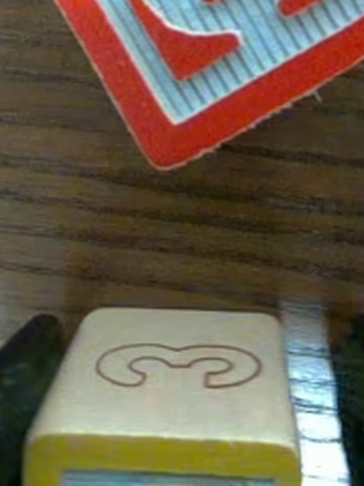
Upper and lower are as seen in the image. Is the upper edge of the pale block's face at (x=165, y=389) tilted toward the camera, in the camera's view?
nope

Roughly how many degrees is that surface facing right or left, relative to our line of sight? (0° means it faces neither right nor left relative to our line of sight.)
left by 1 degree

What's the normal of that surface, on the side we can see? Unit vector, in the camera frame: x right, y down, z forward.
[0.00, -0.93, -0.37]

